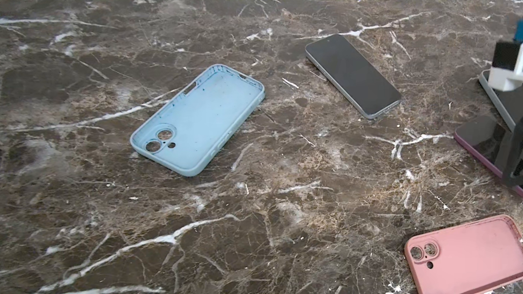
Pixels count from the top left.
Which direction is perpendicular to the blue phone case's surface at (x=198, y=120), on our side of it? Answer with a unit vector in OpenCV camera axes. x=-0.14, y=-0.65, z=-0.75
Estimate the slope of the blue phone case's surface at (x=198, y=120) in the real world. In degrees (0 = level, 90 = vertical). 0 degrees
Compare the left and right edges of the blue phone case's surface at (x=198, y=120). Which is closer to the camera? The right edge
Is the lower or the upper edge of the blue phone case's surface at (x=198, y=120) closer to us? The lower edge
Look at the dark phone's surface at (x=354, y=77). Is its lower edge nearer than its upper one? Yes
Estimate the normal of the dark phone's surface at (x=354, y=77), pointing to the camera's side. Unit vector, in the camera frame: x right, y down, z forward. x=-0.14, y=-0.64, z=-0.75
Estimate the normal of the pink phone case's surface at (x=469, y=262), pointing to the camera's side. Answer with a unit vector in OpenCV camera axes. x=-0.12, y=-0.65, z=-0.75
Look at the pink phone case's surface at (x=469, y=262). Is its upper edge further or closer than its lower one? Further
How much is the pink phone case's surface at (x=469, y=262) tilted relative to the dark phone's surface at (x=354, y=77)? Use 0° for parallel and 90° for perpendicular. 1 degree
